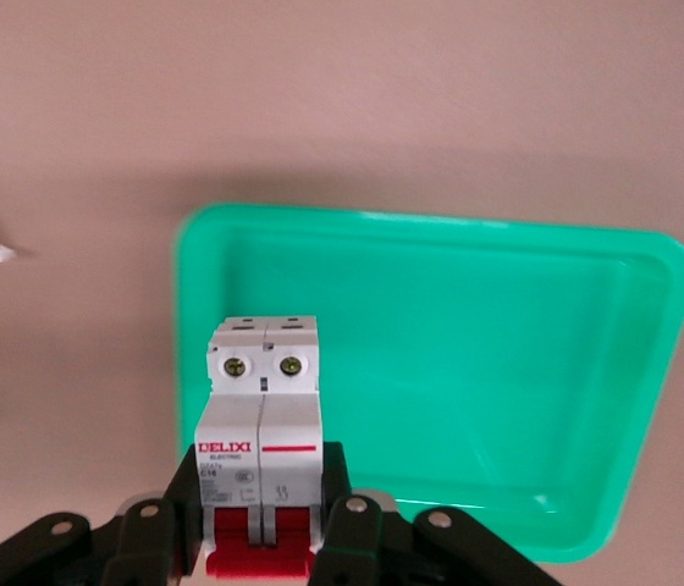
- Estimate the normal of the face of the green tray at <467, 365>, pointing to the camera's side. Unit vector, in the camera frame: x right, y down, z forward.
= x=0.02, y=0.31, z=-0.95
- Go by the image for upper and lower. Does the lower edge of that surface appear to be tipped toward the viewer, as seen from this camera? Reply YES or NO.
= NO
